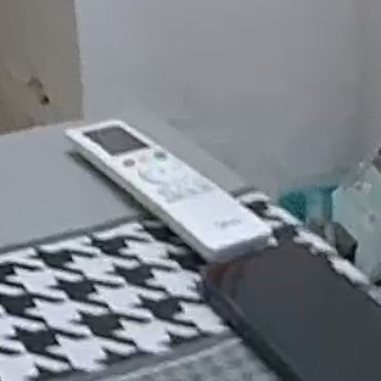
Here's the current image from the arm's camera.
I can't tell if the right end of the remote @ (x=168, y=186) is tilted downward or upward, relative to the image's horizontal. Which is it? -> down
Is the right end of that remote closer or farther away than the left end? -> closer
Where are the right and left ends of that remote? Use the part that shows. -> (x=259, y=257) and (x=73, y=119)
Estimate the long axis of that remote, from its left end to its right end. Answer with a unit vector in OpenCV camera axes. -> (0.58, 0.39, -0.71)
